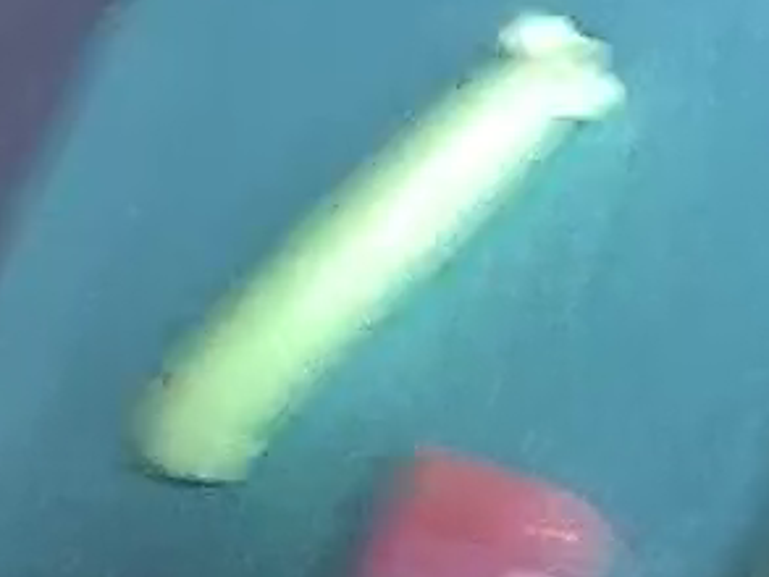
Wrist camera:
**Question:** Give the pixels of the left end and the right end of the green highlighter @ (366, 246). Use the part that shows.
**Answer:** (153, 468) and (593, 37)

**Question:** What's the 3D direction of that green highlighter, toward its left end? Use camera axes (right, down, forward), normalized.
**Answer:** [-0.72, 0.69, -0.01]

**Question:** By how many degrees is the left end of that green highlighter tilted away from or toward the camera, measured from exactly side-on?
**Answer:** toward by 1°

